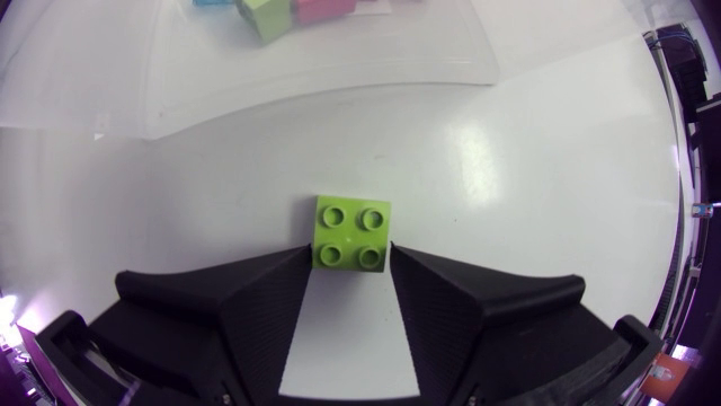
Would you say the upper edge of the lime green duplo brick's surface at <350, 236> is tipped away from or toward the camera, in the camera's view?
toward
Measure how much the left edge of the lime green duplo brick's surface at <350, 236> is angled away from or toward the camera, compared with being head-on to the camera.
toward by 2 degrees
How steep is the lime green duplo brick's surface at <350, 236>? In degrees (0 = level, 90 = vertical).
4 degrees
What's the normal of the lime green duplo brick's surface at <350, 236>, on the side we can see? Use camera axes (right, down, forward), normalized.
(0.06, 0.08, -0.99)
